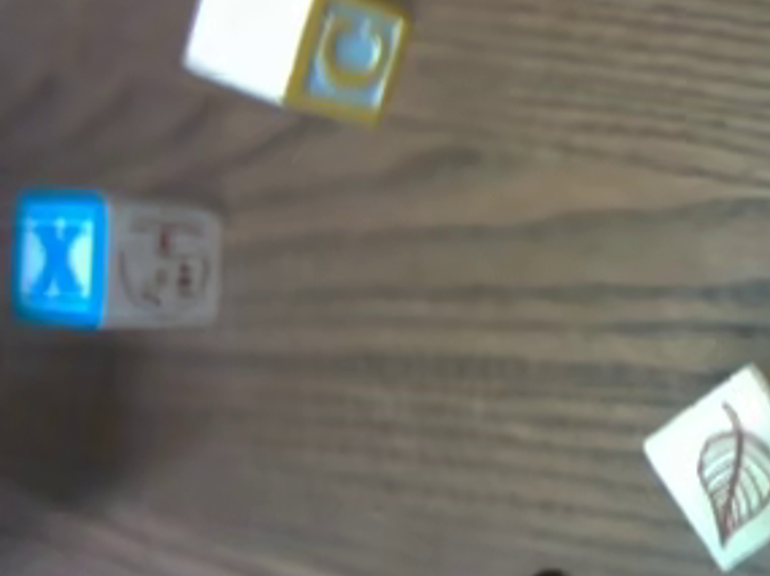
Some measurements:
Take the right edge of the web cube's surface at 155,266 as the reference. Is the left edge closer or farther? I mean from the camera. Closer
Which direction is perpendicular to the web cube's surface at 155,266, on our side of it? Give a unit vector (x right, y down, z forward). x=0.77, y=0.10, z=-0.63
